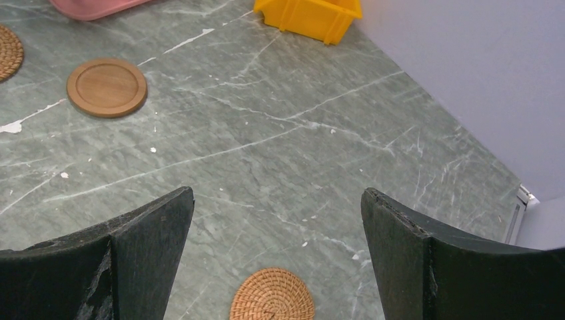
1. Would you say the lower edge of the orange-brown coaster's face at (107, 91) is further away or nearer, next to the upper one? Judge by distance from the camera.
Nearer
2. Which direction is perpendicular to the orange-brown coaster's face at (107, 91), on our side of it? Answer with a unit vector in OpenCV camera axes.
x=0.32, y=-0.41, z=-0.85
